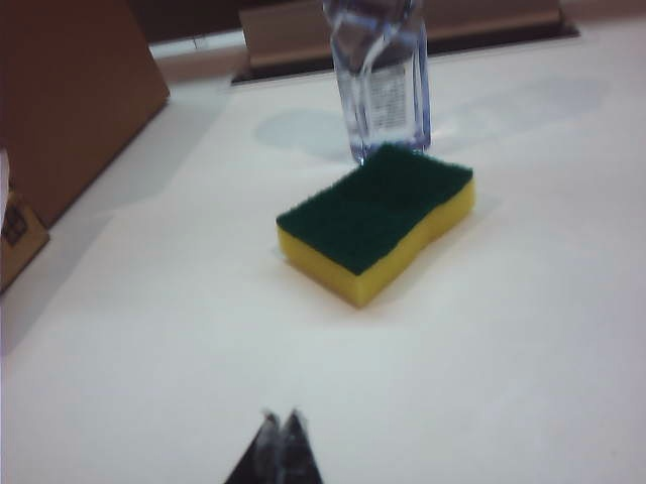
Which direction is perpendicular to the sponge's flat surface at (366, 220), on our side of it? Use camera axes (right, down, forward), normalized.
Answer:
(-0.16, -0.71, -0.68)
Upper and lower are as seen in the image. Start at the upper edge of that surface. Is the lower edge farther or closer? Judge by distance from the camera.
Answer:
closer
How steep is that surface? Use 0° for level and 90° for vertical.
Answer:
3 deg
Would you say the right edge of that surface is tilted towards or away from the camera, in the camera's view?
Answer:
towards
